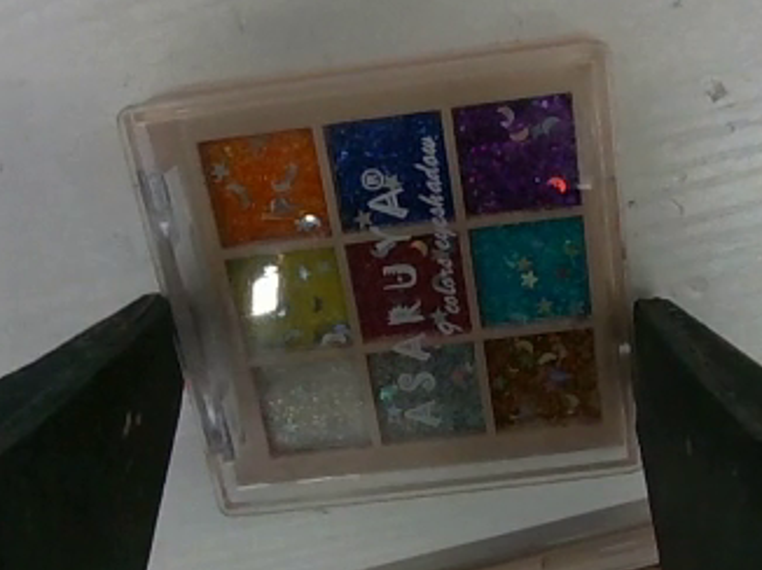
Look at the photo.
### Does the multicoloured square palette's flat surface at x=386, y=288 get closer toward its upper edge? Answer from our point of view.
Yes

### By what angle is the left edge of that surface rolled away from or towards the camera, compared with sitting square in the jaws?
2 degrees away from the camera

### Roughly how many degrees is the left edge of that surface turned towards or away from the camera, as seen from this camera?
5 degrees away from the camera

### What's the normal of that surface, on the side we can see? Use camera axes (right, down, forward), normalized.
x=-0.09, y=0.42, z=-0.90

